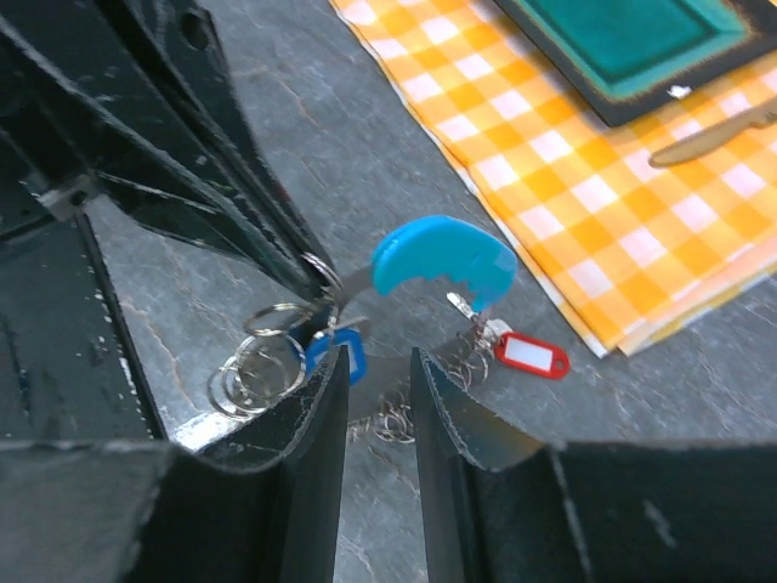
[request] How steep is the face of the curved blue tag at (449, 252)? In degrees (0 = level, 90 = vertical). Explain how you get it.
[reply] Normal (right, down, forward): [0.47, 0.53, -0.70]
Up: [0.00, -0.38, -0.93]
Result: 63°
